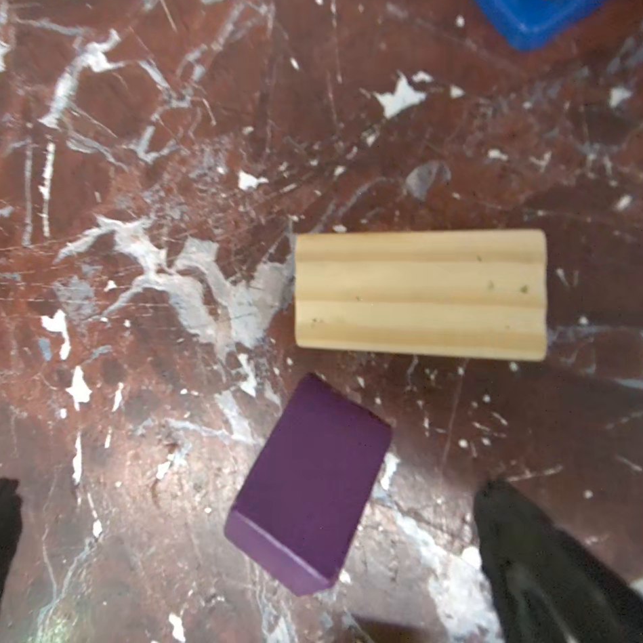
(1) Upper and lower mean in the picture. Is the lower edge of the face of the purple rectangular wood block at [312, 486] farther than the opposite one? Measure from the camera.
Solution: No
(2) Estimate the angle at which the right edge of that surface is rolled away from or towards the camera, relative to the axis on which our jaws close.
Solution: Away by 5°
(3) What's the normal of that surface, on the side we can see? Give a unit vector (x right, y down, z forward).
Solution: x=0.23, y=-0.51, z=-0.83
